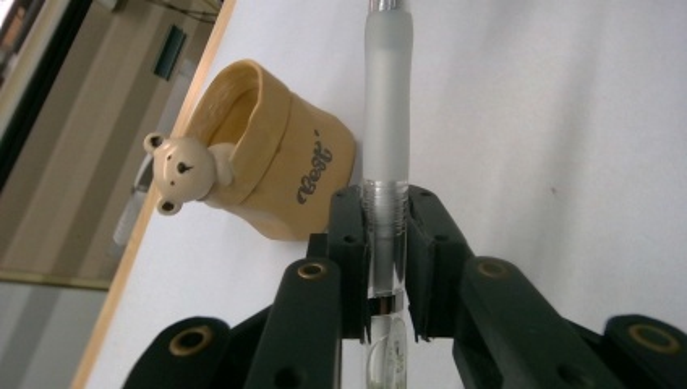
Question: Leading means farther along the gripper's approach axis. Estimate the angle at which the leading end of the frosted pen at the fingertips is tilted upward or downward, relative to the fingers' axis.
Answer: up by 69°

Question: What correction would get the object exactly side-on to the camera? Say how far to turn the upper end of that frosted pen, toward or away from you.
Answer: turn it toward me by 4°

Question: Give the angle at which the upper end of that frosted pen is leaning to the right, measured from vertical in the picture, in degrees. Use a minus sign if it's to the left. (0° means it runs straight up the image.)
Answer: 0

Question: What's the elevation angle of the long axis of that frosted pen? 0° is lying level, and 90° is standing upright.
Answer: 16°

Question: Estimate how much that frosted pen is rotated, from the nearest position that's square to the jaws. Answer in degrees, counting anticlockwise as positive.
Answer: -1

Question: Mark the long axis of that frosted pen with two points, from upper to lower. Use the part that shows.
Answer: <387, 0> and <385, 387>

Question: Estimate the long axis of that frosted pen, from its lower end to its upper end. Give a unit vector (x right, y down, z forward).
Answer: x=0.01, y=-1.00, z=0.05

